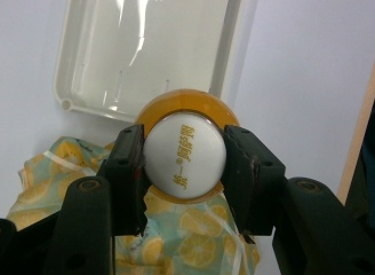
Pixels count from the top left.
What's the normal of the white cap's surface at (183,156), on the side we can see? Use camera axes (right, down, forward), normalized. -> [-0.03, 0.08, -1.00]
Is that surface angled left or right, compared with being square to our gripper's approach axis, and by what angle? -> 8 degrees left
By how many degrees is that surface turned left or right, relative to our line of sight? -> 3 degrees left
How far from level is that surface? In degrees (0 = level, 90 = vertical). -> 2 degrees
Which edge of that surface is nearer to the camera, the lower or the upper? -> the upper edge
